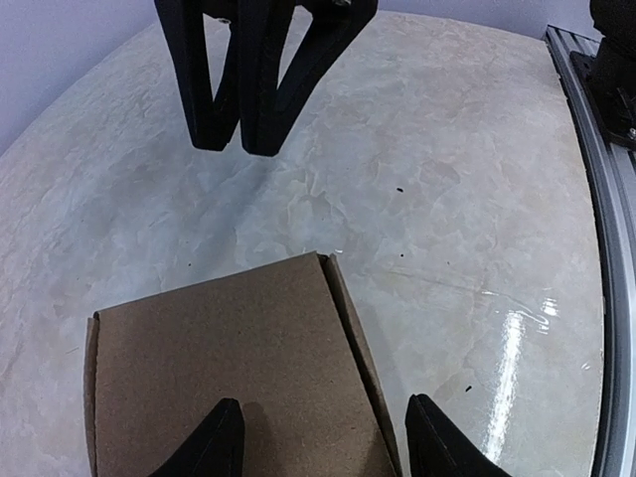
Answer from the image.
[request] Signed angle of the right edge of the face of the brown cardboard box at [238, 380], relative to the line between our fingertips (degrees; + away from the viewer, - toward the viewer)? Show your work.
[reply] Normal (right, down, forward): (-0.14, -0.61, -0.78)
Line between the fingertips: (1.00, -0.02, -0.01)
Result: -7
